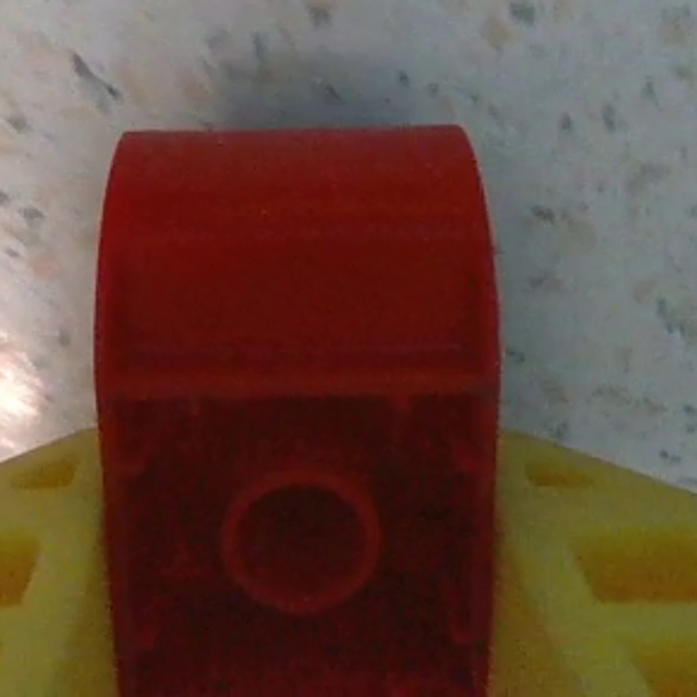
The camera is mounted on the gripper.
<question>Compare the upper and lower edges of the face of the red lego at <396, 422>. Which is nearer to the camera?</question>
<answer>Upper</answer>
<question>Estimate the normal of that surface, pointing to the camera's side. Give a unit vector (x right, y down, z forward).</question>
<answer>x=0.07, y=0.32, z=-0.94</answer>
